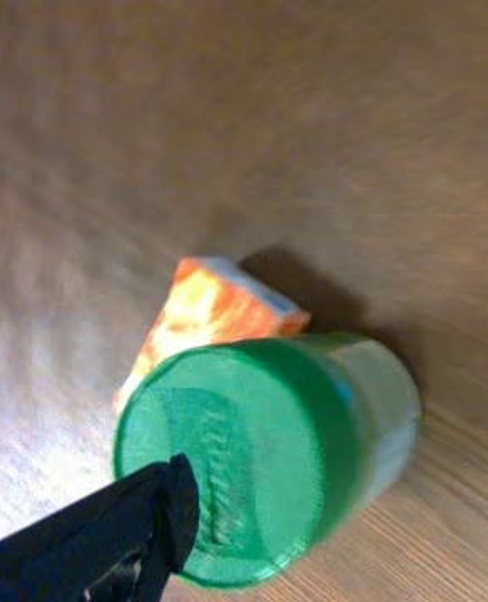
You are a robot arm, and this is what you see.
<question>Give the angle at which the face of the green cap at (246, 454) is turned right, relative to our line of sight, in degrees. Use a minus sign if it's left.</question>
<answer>-36</answer>
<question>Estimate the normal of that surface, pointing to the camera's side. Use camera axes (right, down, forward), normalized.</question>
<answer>[-0.58, -0.05, -0.81]</answer>
